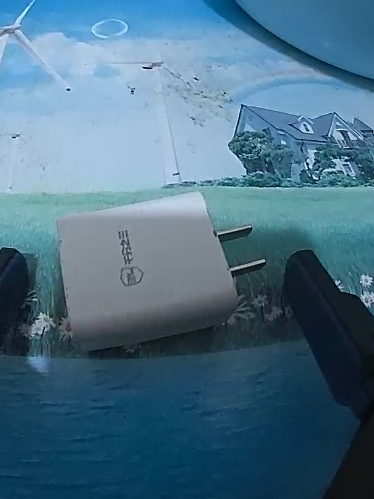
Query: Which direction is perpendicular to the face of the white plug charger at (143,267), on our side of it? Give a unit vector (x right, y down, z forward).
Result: (0.09, -0.38, -0.92)
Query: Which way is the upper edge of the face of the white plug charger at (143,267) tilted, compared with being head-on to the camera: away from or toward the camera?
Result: Away from the camera.
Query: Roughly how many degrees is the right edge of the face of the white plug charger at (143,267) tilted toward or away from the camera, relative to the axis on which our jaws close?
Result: 0°.
